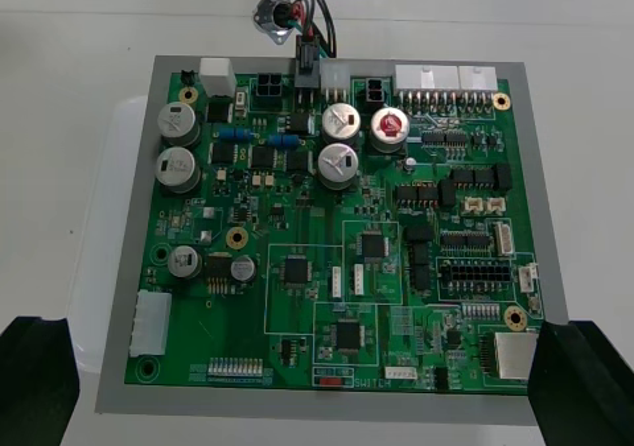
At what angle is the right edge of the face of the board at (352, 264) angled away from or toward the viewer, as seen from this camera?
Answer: 3 degrees away
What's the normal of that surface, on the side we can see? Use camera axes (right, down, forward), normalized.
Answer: [0.00, -0.18, -0.98]
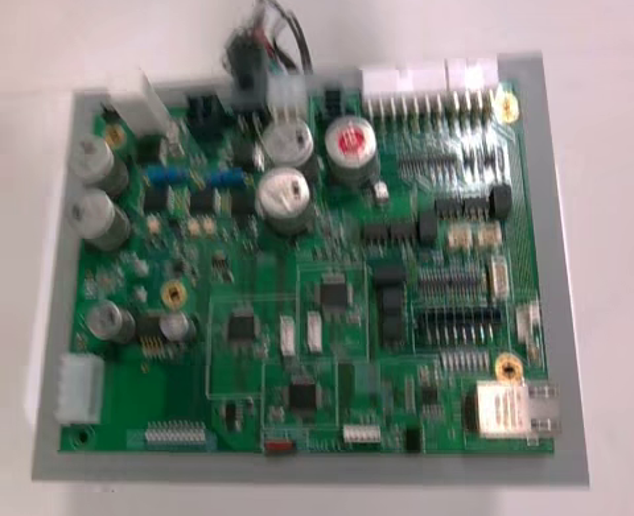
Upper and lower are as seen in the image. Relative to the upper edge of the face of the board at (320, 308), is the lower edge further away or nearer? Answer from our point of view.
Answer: nearer
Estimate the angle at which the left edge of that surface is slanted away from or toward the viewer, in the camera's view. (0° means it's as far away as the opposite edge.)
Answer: 7 degrees away
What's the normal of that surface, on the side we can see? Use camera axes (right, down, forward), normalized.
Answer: [-0.12, -0.32, -0.94]
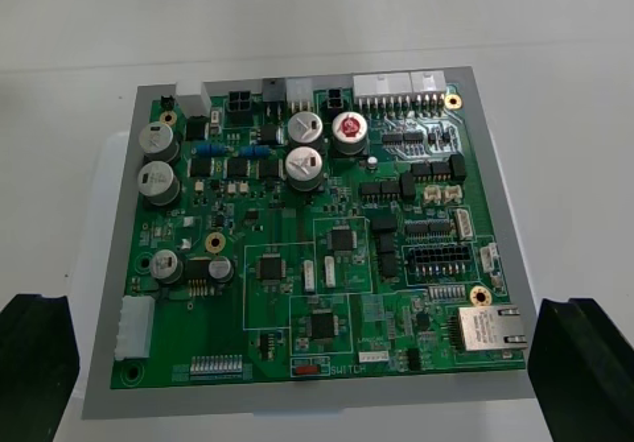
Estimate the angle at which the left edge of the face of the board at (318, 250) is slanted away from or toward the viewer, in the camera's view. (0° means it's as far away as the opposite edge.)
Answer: 2 degrees away
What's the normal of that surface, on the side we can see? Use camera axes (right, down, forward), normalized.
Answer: [-0.04, -0.29, -0.95]
